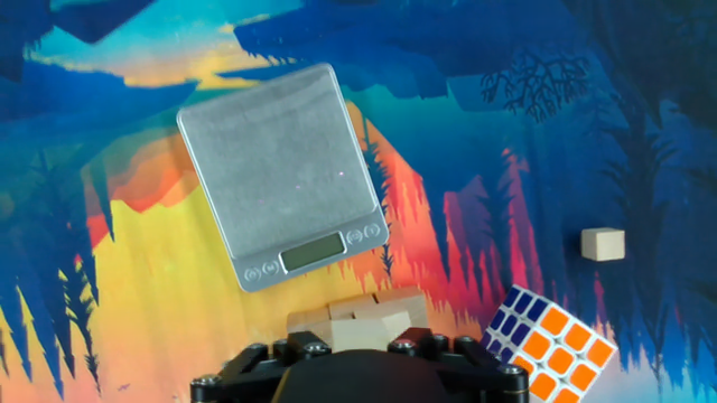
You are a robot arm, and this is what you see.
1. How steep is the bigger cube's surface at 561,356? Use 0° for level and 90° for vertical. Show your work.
Normal (right, down, forward): [0.09, 0.07, -0.99]
Up: [0.09, 0.07, -0.99]
Result: 0°
